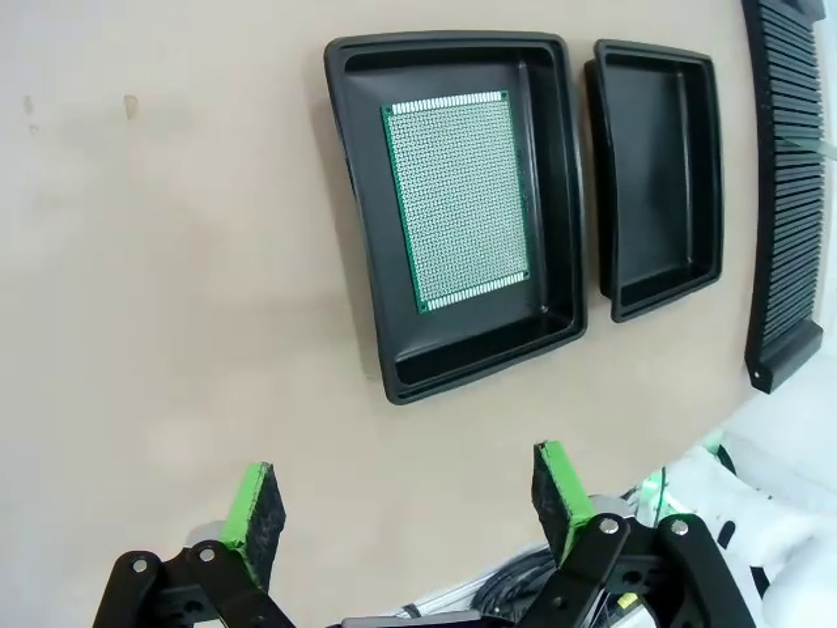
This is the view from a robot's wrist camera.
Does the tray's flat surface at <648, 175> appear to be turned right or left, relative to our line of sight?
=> Right.
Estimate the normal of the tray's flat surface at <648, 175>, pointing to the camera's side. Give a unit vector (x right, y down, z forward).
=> (0.37, 0.28, -0.89)
